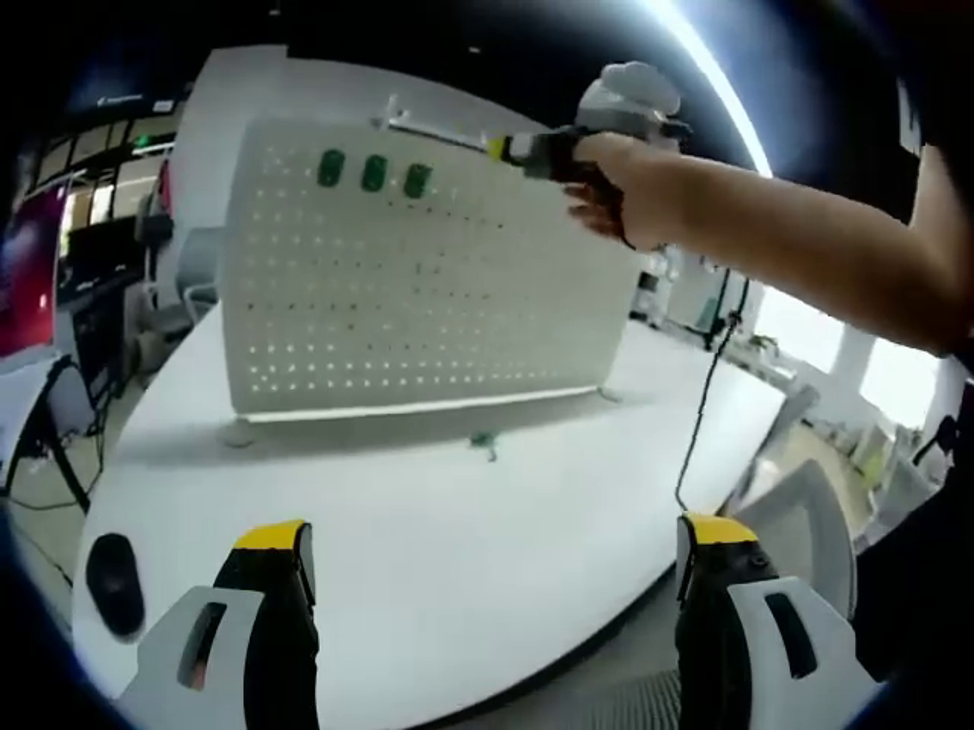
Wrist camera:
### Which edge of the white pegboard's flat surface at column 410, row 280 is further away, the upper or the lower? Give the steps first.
Normal (right, down, forward): [0.50, 0.41, -0.76]
Result: lower

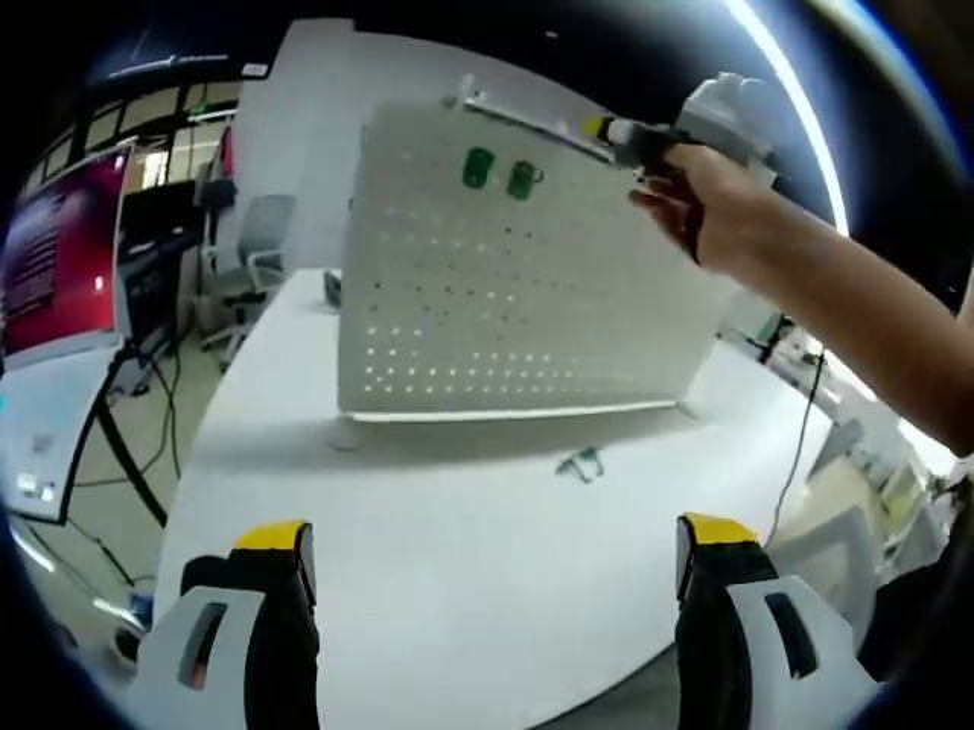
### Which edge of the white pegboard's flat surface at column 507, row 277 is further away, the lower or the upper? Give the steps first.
Normal (right, down, forward): [0.34, 0.50, -0.80]
Result: lower

